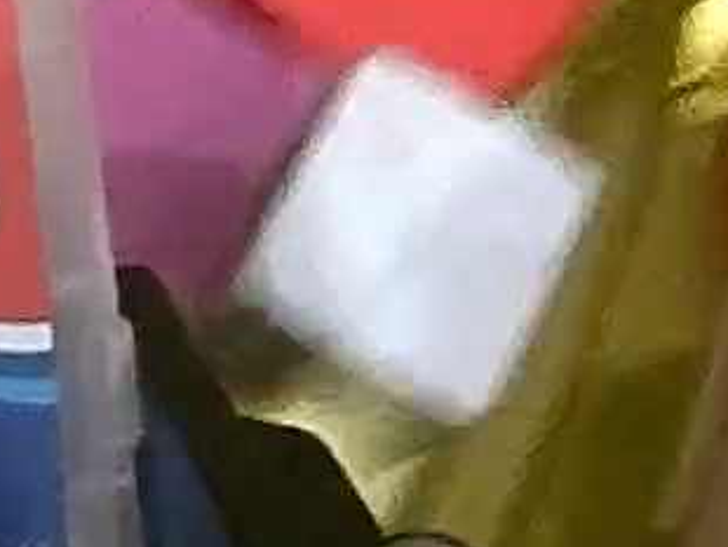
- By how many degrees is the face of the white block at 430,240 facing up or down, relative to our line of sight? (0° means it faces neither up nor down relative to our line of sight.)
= 14° up
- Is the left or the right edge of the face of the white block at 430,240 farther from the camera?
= right
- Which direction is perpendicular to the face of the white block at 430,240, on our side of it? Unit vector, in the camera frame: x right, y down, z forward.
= (0.22, -0.21, -0.95)
